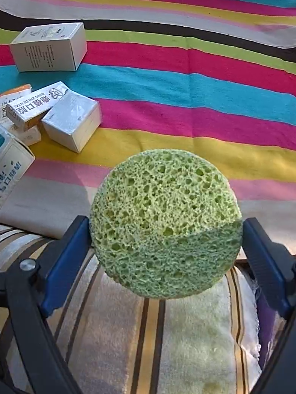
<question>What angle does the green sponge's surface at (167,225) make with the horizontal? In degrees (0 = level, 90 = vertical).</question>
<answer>11 degrees</answer>
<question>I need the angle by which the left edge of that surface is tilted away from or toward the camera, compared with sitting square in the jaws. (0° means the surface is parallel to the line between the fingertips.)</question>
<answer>2 degrees toward the camera</answer>
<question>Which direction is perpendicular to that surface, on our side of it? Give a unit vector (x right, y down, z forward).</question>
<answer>[-0.03, -0.20, -0.98]</answer>
